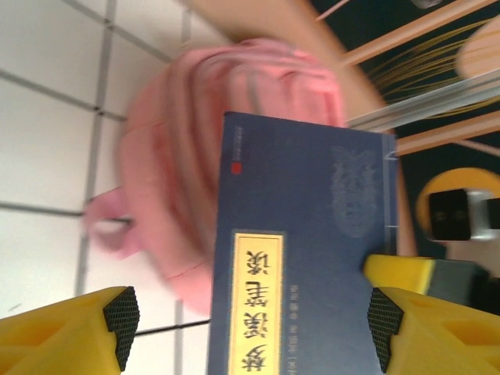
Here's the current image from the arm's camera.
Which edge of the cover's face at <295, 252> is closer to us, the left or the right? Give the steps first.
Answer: Normal (right, down, forward): (0.25, -0.16, -0.95)
Result: the left edge
